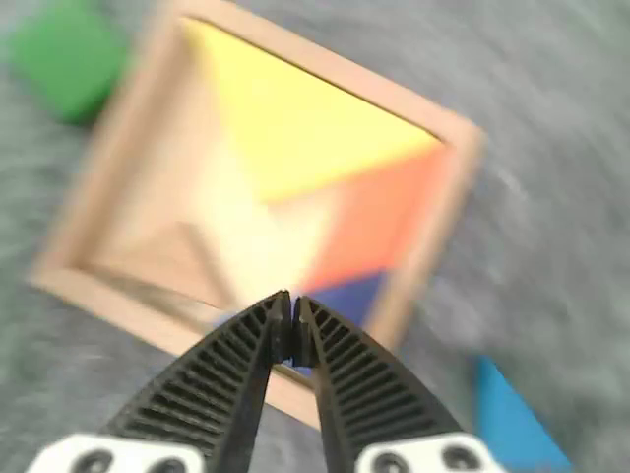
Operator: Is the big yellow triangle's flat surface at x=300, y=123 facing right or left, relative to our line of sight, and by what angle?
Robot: 0 degrees
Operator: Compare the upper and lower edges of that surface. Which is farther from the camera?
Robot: upper
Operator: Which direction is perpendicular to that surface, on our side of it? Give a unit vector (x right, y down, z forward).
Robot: [0.02, -0.07, -1.00]
